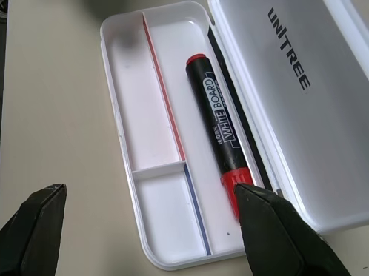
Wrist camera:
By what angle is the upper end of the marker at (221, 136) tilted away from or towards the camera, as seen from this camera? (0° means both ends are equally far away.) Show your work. Ends: upper (196, 54); lower (245, 216)
Axis, lower to upper (right, down, forward): [-0.24, -0.89, 0.39]
Result: 23 degrees away
